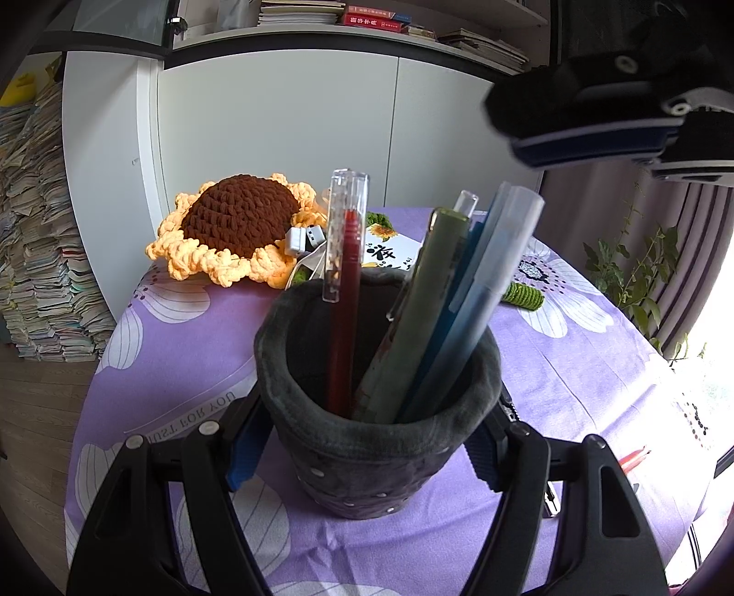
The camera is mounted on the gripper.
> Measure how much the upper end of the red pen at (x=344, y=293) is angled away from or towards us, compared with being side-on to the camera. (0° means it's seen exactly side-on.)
1° towards
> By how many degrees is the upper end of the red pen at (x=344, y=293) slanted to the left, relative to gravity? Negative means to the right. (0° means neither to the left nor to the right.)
-1
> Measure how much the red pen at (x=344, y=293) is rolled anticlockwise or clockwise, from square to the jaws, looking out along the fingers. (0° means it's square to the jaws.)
2° clockwise
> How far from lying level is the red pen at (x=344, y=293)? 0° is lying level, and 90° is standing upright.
55°
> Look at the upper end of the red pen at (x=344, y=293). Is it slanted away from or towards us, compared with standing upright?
away
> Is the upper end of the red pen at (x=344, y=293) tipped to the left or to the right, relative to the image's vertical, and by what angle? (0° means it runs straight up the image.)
3° right
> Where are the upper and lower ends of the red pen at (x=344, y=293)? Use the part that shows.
(x=351, y=169) and (x=340, y=417)
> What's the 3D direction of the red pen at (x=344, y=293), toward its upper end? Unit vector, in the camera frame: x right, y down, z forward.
[0.05, -1.00, -0.03]
